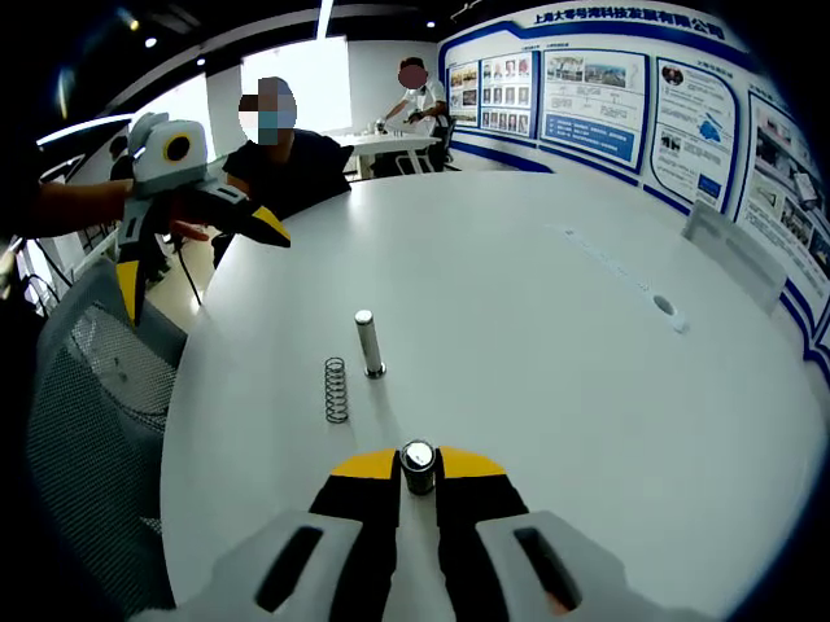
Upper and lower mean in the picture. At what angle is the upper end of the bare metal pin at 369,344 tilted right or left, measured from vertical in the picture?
13 degrees left
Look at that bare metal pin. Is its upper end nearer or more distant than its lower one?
nearer
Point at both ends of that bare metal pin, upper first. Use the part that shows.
362,310 and 377,377
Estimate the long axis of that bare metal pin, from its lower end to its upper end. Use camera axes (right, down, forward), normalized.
x=-0.04, y=-0.76, z=-0.65
